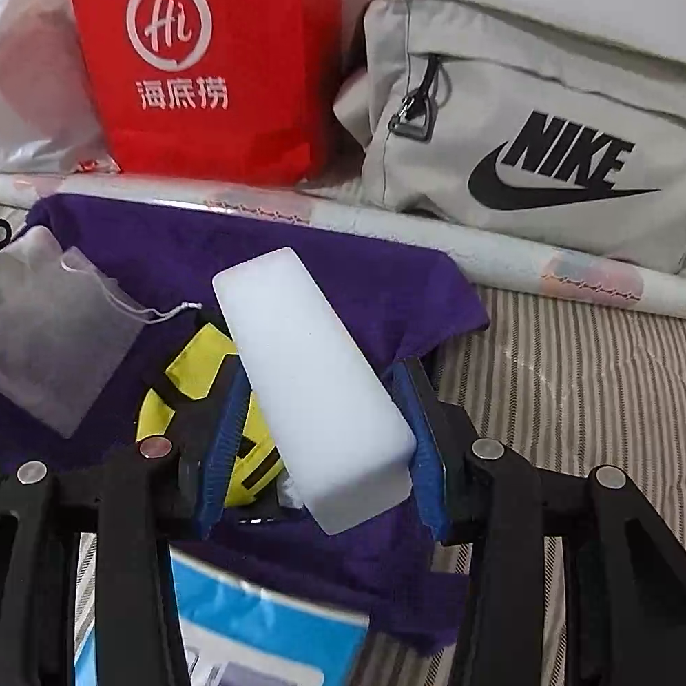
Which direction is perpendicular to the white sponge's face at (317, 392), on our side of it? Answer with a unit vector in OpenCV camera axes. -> [-0.08, -0.54, -0.84]
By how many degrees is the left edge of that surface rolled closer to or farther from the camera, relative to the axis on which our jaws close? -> 7 degrees farther from the camera
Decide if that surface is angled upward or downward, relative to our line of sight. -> Upward
